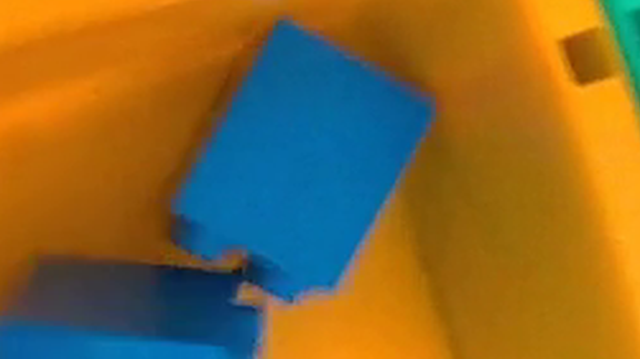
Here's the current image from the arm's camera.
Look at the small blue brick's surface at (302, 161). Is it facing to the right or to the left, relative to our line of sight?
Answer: right
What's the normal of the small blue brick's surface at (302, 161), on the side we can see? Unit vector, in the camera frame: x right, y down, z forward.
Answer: (0.17, 0.03, -0.98)
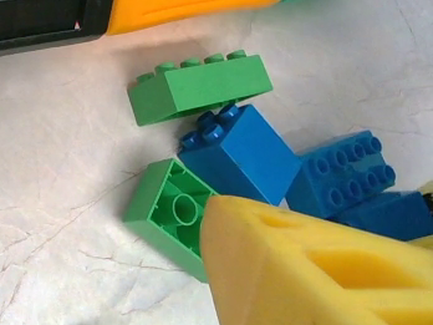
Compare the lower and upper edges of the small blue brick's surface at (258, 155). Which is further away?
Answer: upper
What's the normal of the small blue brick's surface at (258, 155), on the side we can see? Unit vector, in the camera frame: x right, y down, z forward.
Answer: (0.65, -0.17, -0.74)
